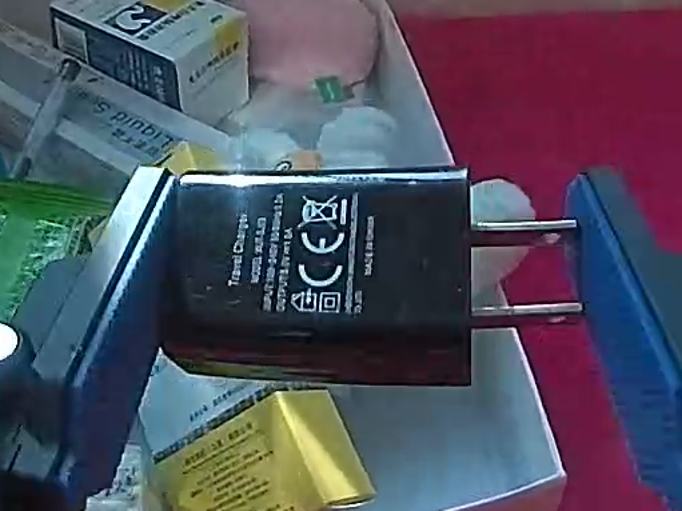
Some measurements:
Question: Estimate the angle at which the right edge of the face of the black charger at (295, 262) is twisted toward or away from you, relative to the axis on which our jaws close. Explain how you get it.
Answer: Normal (right, down, forward): x=-0.18, y=-0.38, z=-0.91
Line between the fingertips: x=1.00, y=0.01, z=-0.02
Result: Toward by 9°

